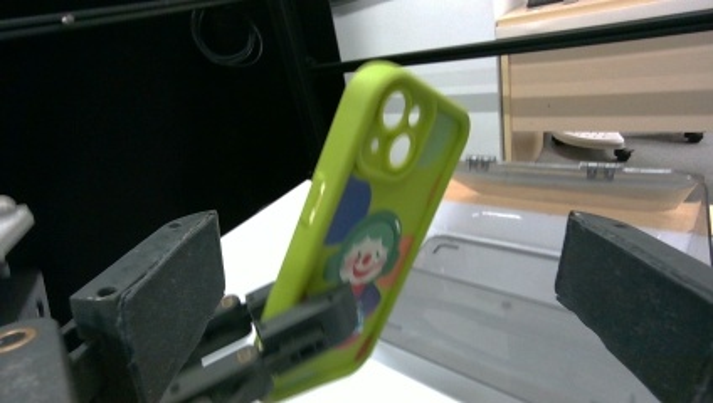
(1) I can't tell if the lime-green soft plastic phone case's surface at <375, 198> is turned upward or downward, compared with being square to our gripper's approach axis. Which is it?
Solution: Downward.
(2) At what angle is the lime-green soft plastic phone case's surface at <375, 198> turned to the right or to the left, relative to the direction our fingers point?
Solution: 41 degrees to the right.
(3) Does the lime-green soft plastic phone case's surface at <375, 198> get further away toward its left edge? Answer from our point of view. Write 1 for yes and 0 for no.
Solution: 0
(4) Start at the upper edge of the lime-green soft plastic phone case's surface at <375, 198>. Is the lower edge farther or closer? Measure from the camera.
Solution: Farther.
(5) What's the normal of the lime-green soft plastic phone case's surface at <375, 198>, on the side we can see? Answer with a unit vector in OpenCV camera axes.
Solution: x=0.65, y=0.42, z=-0.64
